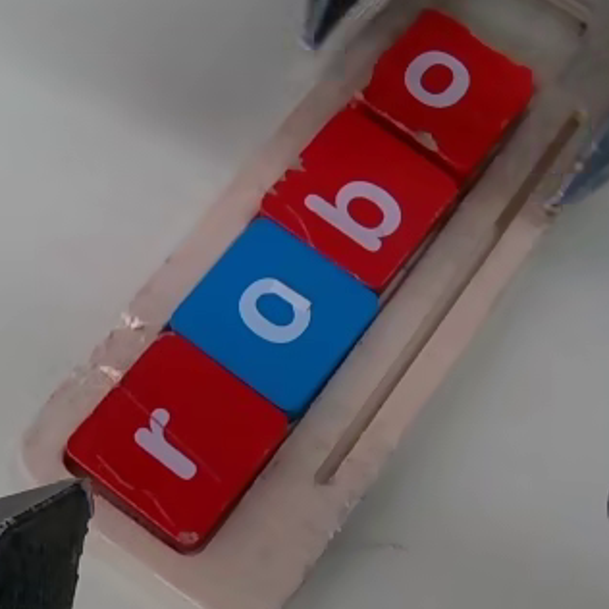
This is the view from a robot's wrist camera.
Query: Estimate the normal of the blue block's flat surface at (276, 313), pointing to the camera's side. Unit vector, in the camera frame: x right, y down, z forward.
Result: [0.10, -0.43, -0.90]
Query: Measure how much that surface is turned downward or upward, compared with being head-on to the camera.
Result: 25 degrees upward.
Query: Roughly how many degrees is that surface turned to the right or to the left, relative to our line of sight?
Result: 4 degrees to the right.
